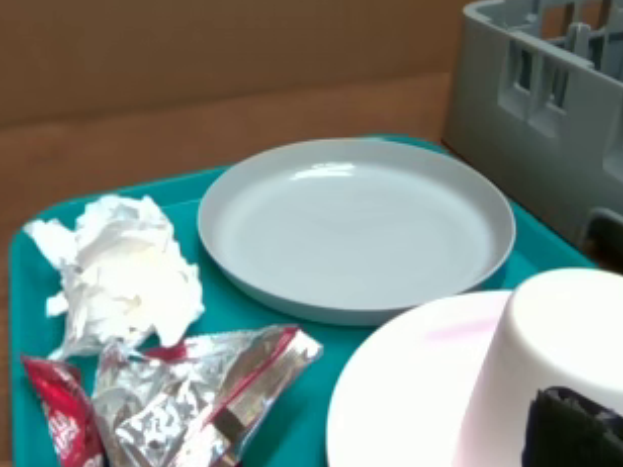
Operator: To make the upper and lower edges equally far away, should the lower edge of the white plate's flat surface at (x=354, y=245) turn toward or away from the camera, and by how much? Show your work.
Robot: Normal (right, down, forward): (0.00, -0.80, -0.60)
Result: Turn it 52° away from the camera
